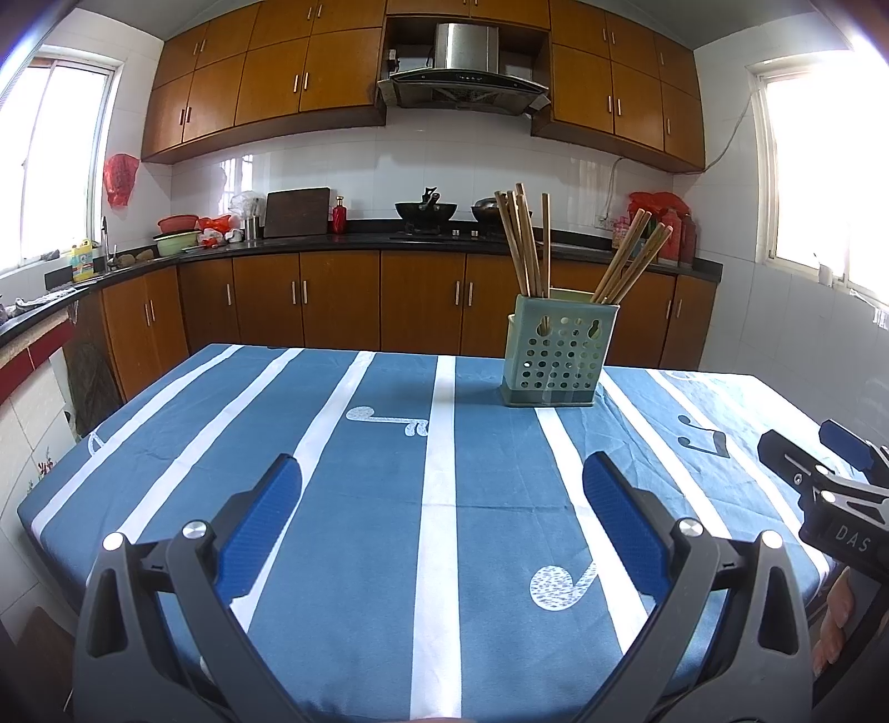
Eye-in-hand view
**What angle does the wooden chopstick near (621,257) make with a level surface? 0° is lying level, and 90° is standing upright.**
66°

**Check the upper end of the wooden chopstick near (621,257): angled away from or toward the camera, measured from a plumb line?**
toward

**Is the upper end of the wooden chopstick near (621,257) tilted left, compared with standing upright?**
no

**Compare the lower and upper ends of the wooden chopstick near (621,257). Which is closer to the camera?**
upper

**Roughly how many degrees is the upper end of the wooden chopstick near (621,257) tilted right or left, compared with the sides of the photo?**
29° right

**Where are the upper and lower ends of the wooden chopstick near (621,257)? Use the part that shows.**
(646,210) and (594,303)

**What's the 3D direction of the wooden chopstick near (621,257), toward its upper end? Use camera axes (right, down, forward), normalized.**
(0.27, -0.70, -0.66)

